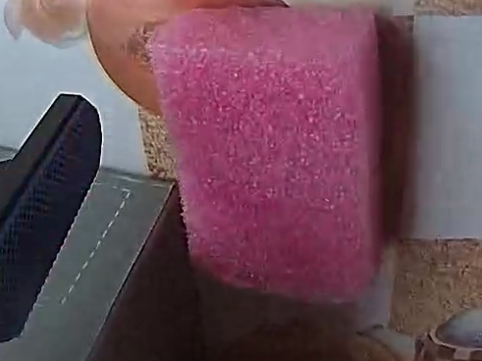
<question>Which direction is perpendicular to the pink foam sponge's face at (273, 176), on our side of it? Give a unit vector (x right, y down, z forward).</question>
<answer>x=-0.26, y=0.62, z=-0.74</answer>
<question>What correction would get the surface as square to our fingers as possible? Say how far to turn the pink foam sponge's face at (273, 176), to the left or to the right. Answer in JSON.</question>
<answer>{"turn": "right", "degrees": 11}</answer>
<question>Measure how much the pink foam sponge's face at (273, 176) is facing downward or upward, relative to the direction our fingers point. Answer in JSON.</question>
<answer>{"direction": "down", "degrees": 1}</answer>
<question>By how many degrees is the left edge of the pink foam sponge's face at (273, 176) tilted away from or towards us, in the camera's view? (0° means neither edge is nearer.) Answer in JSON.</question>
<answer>{"direction": "away", "degrees": 16}</answer>
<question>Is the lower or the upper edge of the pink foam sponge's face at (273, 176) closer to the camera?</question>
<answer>upper</answer>
